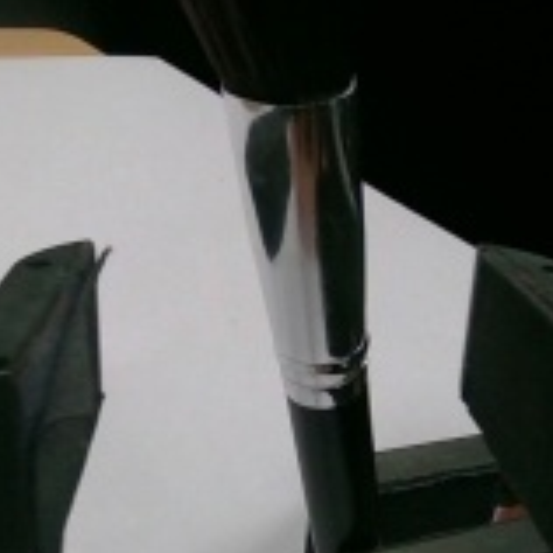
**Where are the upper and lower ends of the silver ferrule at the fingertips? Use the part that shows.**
x=292, y=84 and x=330, y=408

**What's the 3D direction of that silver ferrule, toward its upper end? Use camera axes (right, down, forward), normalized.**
(-0.12, -0.79, -0.60)

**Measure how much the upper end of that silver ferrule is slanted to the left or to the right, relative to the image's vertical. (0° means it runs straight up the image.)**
Left by 7°

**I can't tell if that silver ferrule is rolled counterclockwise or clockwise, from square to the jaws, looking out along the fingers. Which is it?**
CCW

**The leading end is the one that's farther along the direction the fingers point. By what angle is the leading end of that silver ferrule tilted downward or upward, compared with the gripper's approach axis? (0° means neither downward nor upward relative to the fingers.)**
Down by 72°

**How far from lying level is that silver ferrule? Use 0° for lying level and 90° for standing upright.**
60°

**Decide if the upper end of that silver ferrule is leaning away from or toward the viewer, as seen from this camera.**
Toward

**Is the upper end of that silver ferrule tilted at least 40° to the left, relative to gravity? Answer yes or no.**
No

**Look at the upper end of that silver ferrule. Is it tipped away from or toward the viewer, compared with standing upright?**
Toward

